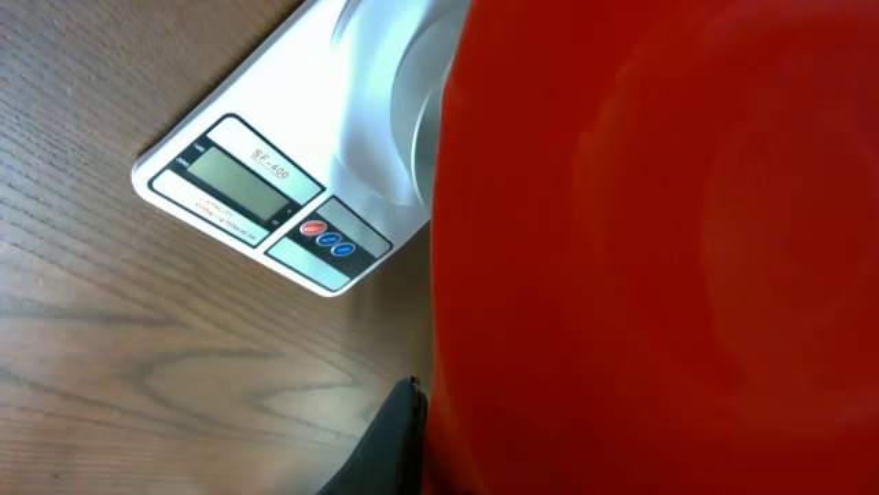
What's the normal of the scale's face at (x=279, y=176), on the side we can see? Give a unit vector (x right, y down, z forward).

x=0.45, y=0.65, z=-0.62

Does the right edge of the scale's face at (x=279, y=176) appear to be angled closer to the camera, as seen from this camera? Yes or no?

No

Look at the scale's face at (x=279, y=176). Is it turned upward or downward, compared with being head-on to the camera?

Down

